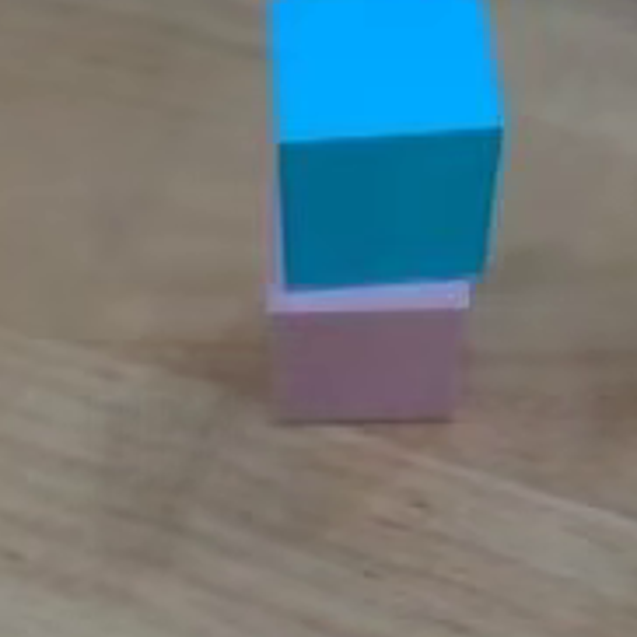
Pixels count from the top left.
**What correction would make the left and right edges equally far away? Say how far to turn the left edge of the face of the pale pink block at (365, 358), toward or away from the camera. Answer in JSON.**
{"turn": "away", "degrees": 2}

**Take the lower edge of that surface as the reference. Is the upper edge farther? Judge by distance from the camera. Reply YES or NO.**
NO

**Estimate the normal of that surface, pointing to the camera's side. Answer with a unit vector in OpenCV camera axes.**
x=0.01, y=0.78, z=-0.63

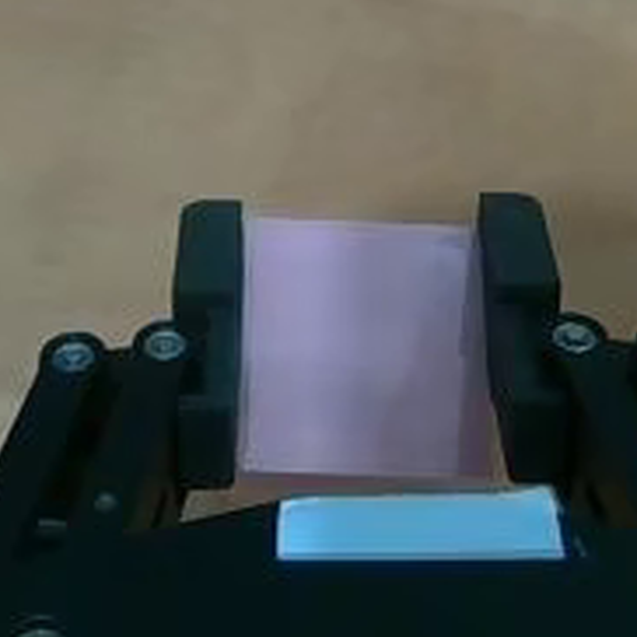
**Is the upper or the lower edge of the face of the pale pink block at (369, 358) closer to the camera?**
The lower edge

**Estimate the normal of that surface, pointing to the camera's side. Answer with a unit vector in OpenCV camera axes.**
x=0.05, y=-0.26, z=-0.96

